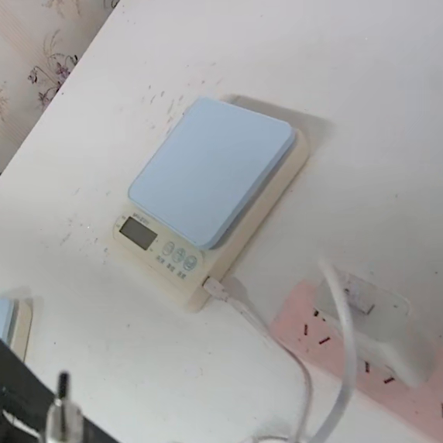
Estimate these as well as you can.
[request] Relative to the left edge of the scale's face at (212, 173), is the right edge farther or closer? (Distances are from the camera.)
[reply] Closer.
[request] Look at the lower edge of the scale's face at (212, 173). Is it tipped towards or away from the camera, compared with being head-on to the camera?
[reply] Towards the camera.
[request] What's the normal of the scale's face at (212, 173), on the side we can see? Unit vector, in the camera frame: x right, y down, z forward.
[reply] (-0.45, -0.49, -0.74)
